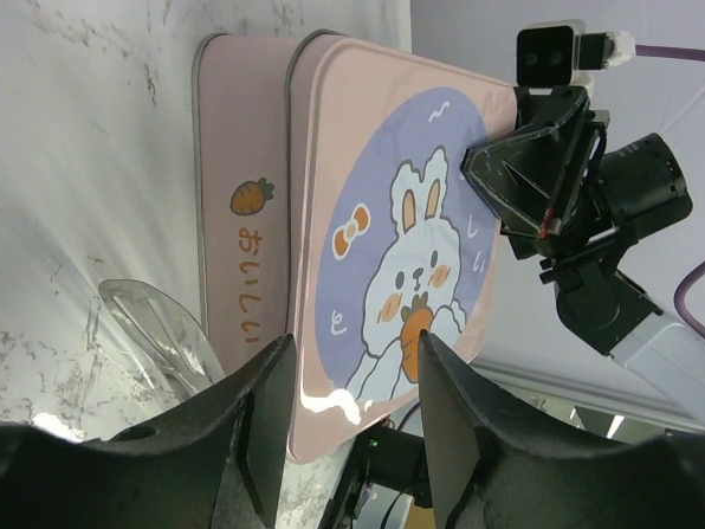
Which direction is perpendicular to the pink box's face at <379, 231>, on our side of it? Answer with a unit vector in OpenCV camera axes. (0.76, 0.28, -0.59)
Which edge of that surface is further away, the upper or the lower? Lower
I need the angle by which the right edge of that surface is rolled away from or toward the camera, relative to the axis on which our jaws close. Away by 50 degrees
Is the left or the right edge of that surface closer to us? Left
